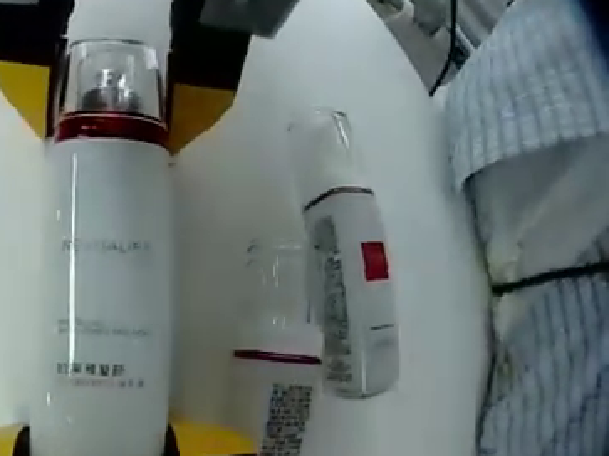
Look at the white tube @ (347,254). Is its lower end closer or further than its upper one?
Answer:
Closer.
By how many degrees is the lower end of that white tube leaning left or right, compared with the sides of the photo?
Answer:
11 degrees right.
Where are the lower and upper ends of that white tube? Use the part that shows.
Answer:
(360,398) and (307,114)
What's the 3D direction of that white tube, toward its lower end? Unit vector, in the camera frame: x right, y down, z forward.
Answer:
[0.20, 0.94, -0.27]
